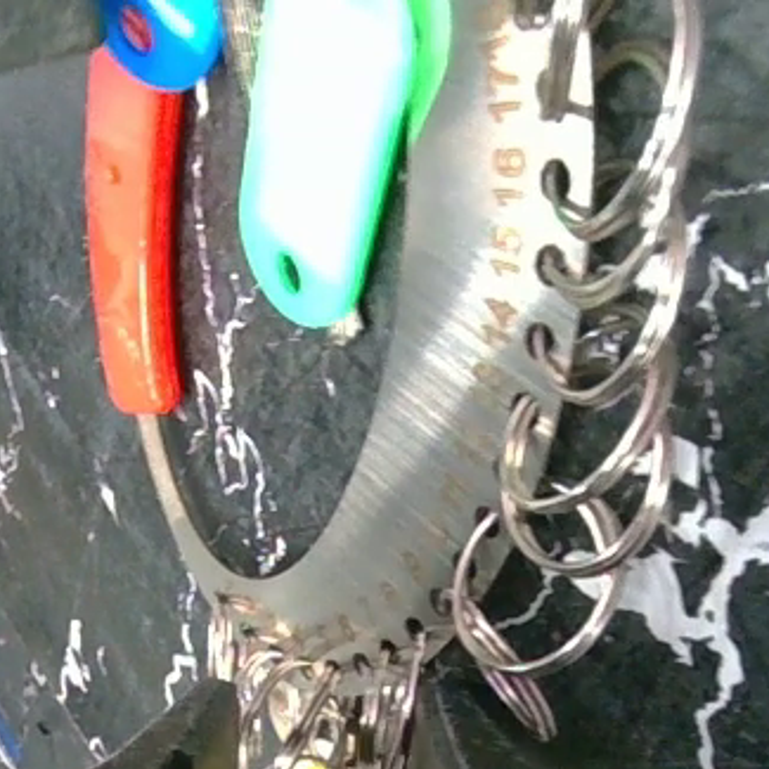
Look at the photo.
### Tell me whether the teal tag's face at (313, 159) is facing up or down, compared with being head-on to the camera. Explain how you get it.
Normal (right, down, forward): x=-0.71, y=0.33, z=-0.63
Result: Down

